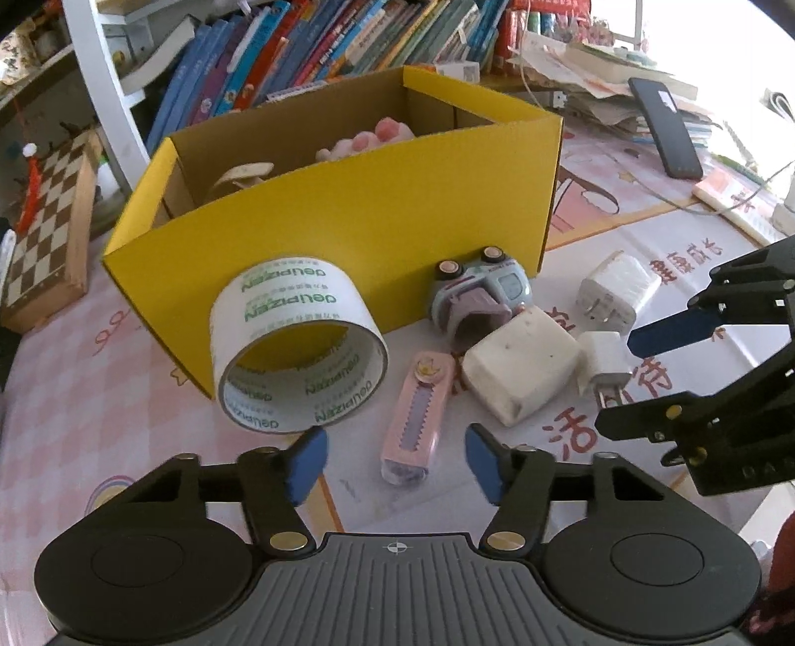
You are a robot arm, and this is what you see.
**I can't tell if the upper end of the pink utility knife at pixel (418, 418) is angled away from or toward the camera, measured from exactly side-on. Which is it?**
Away

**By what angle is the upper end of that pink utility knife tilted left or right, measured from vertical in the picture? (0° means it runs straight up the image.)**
Right by 17 degrees

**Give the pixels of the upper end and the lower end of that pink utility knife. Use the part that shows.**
(438, 350) and (397, 486)

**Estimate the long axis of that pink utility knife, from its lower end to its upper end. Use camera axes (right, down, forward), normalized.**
[0.29, -0.76, 0.58]

